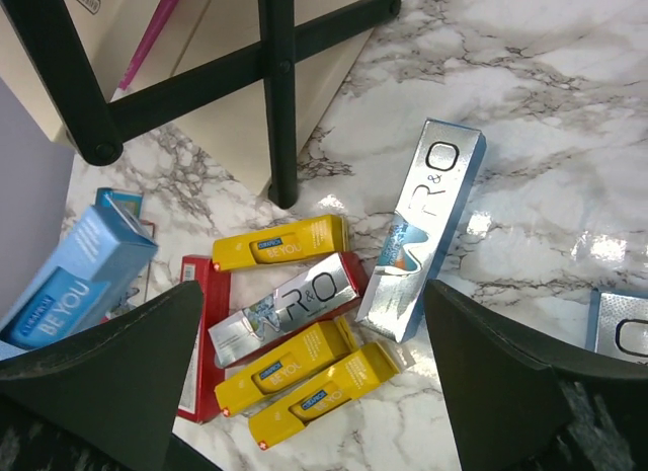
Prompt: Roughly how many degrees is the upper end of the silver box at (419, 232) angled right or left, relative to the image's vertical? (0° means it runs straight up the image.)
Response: Right by 22 degrees.

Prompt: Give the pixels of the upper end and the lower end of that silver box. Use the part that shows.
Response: (461, 125) and (379, 334)

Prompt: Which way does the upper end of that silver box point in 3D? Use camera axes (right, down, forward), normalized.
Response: x=0.34, y=-0.93, z=-0.12

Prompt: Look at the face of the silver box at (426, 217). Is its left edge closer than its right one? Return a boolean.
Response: False

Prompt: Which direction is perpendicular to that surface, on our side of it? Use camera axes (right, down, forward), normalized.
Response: x=-0.51, y=-0.07, z=-0.86

